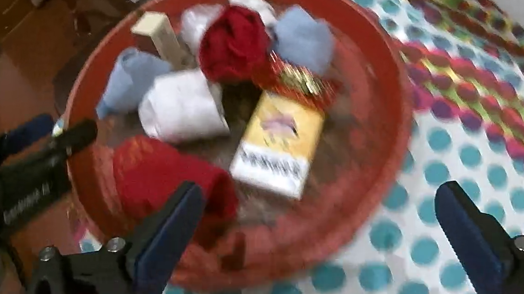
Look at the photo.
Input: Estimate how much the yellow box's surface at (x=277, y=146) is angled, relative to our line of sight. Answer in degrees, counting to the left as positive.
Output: 5
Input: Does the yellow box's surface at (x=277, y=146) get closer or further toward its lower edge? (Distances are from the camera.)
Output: closer
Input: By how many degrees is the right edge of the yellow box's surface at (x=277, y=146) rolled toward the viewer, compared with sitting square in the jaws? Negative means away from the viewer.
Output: -3
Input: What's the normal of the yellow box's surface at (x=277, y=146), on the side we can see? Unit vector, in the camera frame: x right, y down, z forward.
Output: x=-0.13, y=-0.42, z=-0.90
